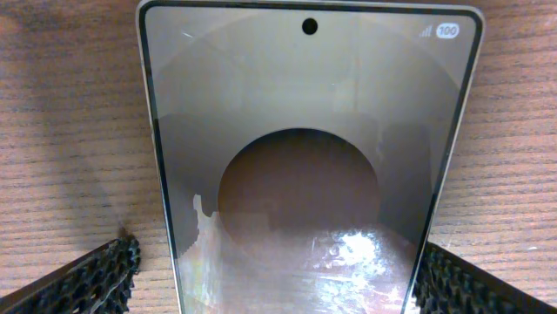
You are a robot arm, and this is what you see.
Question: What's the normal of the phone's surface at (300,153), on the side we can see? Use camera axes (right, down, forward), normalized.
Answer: [0.01, 0.38, -0.92]

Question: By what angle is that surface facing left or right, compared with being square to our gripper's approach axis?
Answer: Right by 1 deg.

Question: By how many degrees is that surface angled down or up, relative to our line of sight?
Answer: Down by 22 deg.

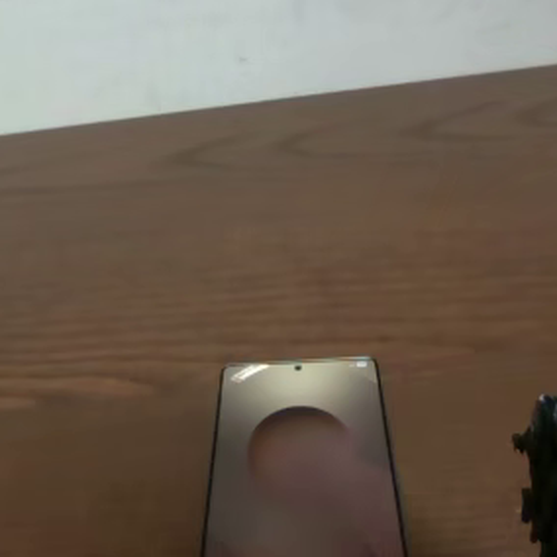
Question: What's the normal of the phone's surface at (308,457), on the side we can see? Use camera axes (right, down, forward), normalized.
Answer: [-0.08, -0.76, -0.65]

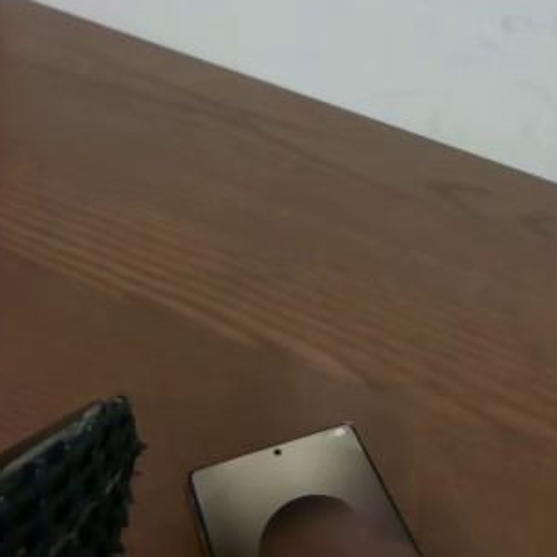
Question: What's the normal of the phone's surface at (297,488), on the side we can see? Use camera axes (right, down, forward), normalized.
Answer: [0.13, -0.71, -0.69]

